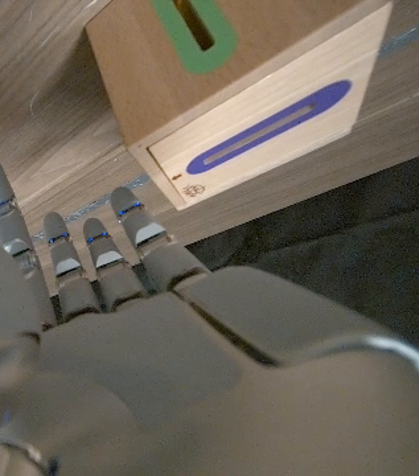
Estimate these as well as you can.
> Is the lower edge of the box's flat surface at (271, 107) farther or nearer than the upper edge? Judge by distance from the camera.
Farther
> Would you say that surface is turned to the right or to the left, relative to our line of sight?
To the right
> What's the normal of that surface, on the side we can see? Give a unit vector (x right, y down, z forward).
[0.36, 0.89, -0.30]
